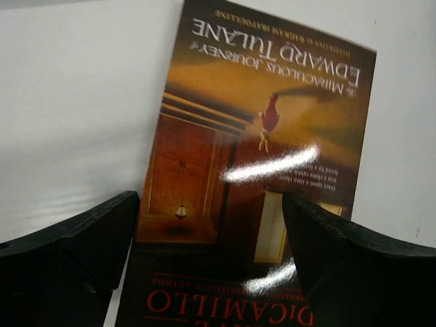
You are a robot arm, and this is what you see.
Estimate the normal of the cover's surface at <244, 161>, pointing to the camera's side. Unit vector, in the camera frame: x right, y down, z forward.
[0.23, -0.04, -0.97]
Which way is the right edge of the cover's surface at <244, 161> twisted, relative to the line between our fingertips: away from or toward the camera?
Away from the camera
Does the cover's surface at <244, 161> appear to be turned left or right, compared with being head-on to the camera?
Right
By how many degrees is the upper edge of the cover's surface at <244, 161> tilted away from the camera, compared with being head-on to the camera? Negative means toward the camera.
3
